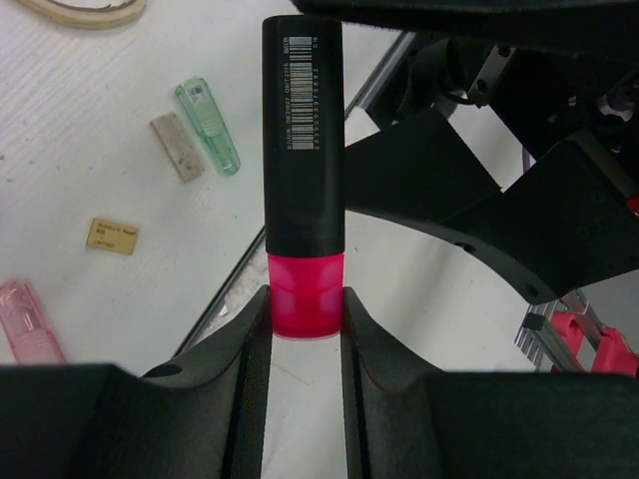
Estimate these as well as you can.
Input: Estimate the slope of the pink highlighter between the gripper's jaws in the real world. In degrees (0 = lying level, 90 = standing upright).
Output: 7°
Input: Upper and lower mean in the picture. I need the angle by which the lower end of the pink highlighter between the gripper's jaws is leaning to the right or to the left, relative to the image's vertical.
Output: Right by 2°
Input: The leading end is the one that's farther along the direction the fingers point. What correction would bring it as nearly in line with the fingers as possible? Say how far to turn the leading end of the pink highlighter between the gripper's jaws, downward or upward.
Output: Turn it down by 55°
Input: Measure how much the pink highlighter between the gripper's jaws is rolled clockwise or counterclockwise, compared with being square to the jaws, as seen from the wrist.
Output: CCW by 2°
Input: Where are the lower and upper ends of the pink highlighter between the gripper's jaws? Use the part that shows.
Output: (309,339) and (299,16)
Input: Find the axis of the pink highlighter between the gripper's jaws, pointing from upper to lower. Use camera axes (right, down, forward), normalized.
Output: (0.02, 0.97, 0.22)
